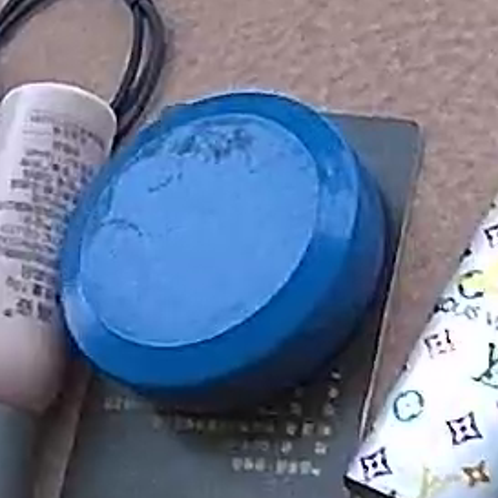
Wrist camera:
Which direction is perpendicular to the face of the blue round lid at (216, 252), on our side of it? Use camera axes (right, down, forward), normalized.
x=-0.41, y=-0.44, z=-0.80
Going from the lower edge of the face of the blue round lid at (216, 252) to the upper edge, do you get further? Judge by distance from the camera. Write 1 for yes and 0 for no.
1
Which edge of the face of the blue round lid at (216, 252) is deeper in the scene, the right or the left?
Left.
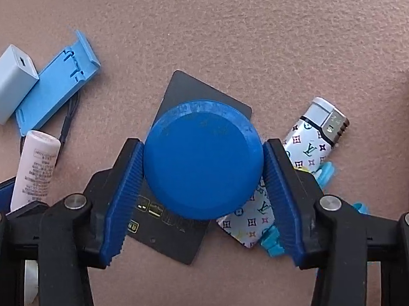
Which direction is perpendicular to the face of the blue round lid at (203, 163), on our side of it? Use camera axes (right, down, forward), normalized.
x=-0.09, y=0.12, z=-0.99
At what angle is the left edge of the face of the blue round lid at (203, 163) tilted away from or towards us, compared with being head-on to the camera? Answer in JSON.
{"direction": "away", "degrees": 5}
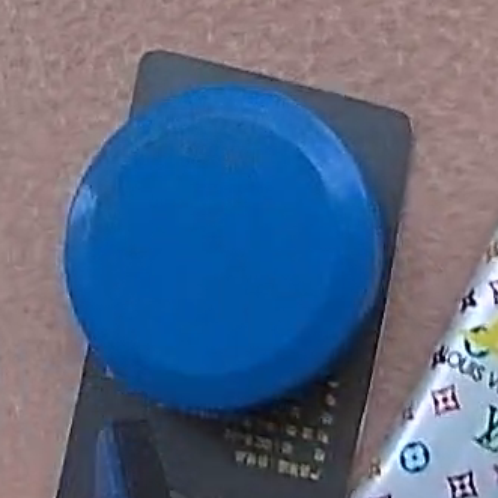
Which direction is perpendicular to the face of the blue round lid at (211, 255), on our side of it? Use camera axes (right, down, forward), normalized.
x=-0.26, y=-0.12, z=-0.96
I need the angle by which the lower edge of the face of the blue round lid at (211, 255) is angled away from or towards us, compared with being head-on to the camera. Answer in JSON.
{"direction": "towards", "degrees": 7}
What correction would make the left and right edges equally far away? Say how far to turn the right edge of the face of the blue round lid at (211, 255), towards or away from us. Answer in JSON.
{"turn": "away", "degrees": 18}
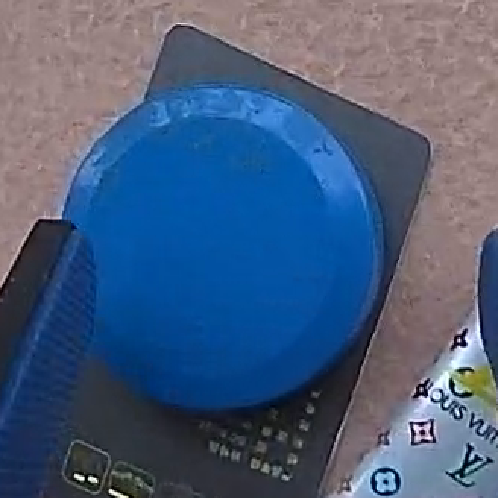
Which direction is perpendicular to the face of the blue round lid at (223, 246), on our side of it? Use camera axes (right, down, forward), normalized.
x=-0.26, y=-0.03, z=-0.96
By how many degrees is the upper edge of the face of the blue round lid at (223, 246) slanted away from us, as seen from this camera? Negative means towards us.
2
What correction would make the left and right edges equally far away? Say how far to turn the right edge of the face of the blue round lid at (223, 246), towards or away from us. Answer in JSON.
{"turn": "away", "degrees": 17}
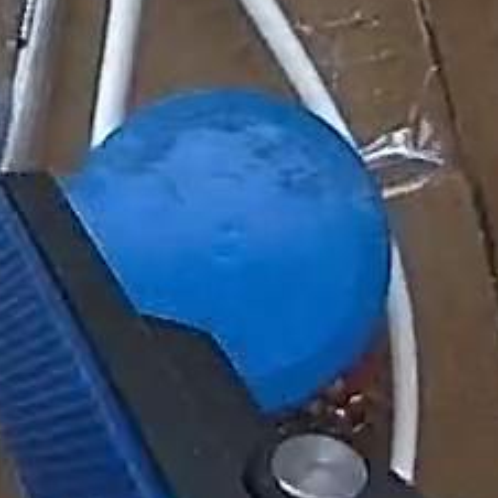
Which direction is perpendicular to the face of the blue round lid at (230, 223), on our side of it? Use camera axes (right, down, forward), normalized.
x=0.12, y=-0.34, z=-0.93
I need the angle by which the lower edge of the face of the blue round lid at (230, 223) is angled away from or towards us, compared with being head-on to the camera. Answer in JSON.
{"direction": "towards", "degrees": 21}
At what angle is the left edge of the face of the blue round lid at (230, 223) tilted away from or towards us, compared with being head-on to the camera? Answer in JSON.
{"direction": "towards", "degrees": 6}
